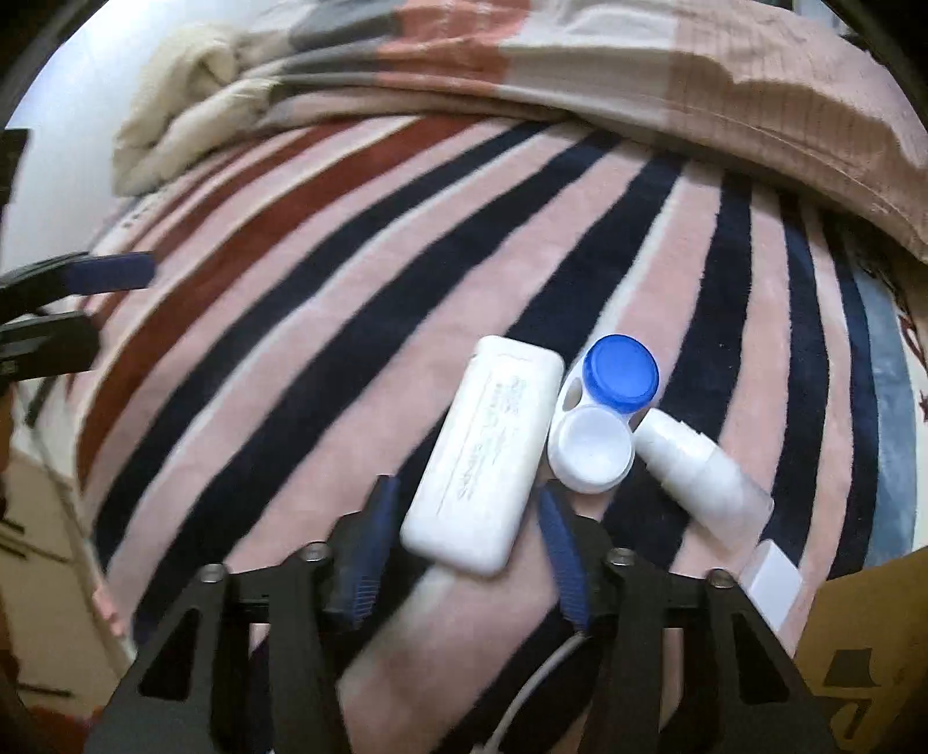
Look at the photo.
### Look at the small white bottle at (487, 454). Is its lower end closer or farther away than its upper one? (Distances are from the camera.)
Closer

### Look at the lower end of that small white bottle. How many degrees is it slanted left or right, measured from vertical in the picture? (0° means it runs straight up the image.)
Left by 21°

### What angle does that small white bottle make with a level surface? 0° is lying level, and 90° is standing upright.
0°

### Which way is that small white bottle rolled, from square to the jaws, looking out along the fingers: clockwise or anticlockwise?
Clockwise

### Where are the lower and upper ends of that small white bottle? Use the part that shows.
(443, 564) and (528, 342)

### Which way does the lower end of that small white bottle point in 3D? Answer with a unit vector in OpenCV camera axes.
x=-0.36, y=0.81, z=-0.46

